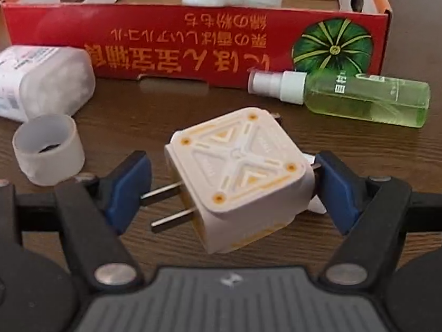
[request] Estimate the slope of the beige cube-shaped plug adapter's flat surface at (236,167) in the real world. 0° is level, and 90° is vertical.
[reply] 9°
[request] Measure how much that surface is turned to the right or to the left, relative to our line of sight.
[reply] To the left by 1°
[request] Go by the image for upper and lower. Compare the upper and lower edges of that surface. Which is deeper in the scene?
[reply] The upper edge
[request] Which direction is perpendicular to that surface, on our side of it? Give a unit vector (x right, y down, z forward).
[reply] [-0.05, -0.61, -0.79]
